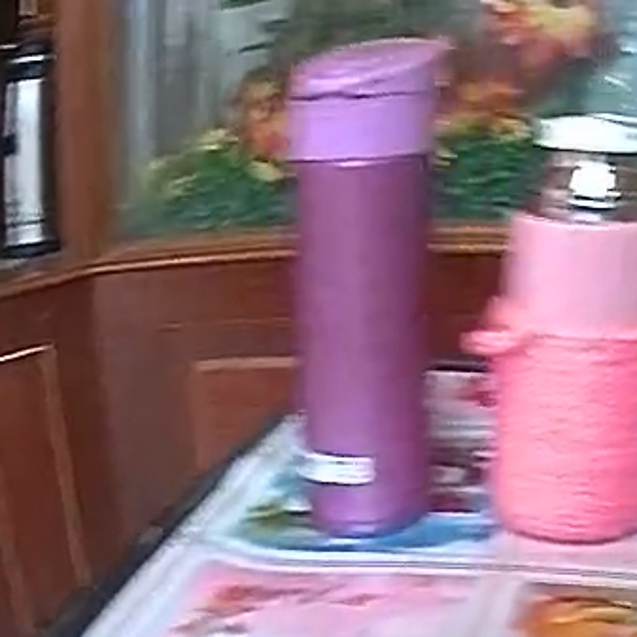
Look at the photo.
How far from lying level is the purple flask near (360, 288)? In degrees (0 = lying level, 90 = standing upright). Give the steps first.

Ends: upper (363, 41); lower (370, 537)
Axis, lower to upper (right, down, forward): (-0.07, -0.97, -0.22)
Up: (-0.06, -0.97, -0.24)
Result: 88 degrees

